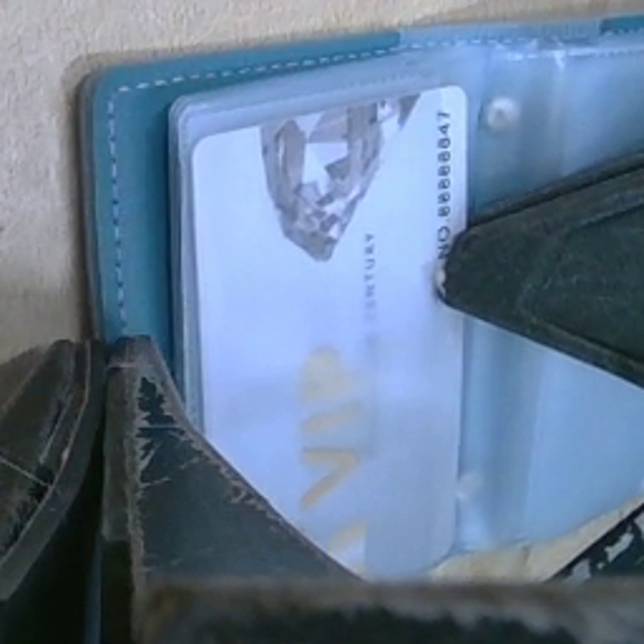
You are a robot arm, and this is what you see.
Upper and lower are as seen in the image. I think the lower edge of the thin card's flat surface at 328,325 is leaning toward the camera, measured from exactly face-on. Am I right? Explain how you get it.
Normal (right, down, forward): (0.63, 0.28, -0.72)
Result: No

